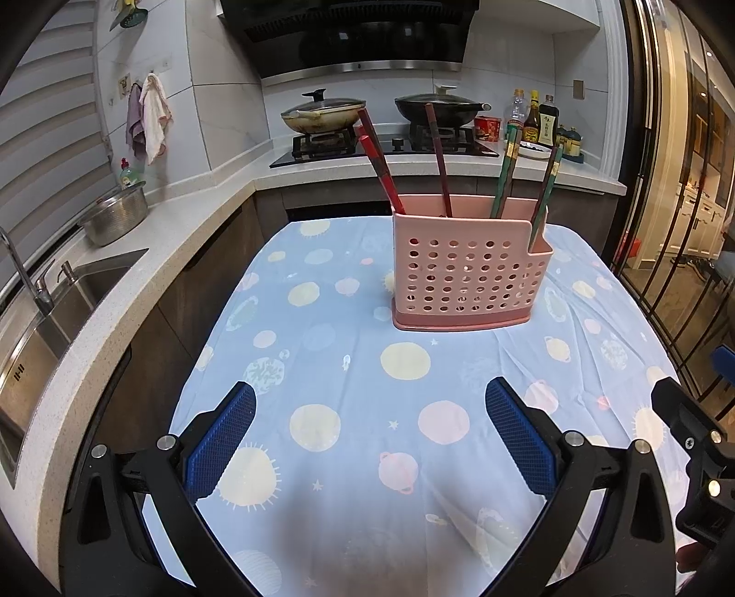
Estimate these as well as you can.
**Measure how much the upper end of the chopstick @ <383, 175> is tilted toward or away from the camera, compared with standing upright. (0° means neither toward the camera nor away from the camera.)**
12° toward the camera.

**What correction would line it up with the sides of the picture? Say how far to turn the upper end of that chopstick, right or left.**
Turn it 25° right.

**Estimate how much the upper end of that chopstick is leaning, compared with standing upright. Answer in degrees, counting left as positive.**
20

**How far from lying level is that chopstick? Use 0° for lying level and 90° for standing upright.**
67°.

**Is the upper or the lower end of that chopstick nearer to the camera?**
The upper end.

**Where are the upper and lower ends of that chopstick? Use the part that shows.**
<363, 134> and <402, 215>

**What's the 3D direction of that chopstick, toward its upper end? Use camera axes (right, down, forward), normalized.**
x=-0.40, y=-0.56, z=-0.73

